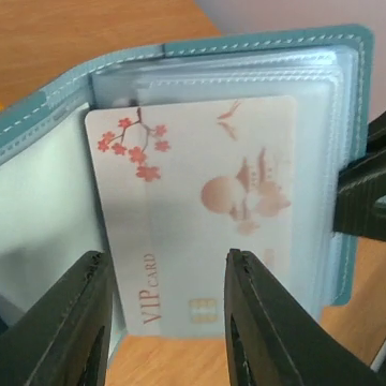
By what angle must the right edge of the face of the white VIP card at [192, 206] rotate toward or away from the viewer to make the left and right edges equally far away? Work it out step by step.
Normal (right, down, forward): (0.06, 0.50, -0.86)
Result: turn it toward the viewer by 4 degrees
